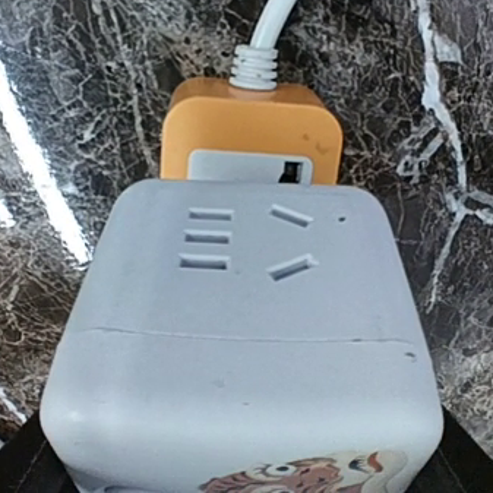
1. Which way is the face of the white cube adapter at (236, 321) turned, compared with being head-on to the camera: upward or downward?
Up
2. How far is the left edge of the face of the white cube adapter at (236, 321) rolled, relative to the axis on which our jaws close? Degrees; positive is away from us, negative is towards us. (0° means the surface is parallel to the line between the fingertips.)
-2
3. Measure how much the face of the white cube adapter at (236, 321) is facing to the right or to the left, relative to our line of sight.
1° right
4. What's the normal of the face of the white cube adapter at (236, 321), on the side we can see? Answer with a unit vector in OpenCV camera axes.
[0.03, -0.76, -0.65]
